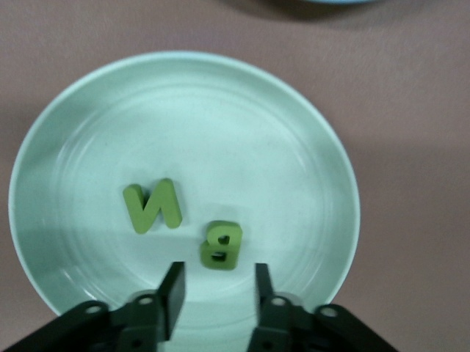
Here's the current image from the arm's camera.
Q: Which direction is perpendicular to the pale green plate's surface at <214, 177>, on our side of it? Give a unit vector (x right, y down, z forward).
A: x=0.02, y=0.30, z=-0.95
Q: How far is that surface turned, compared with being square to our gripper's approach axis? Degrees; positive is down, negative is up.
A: 13
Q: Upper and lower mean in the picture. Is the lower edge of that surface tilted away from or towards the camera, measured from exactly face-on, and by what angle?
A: away by 18 degrees
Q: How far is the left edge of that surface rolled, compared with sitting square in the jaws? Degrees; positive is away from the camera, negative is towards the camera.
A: -2
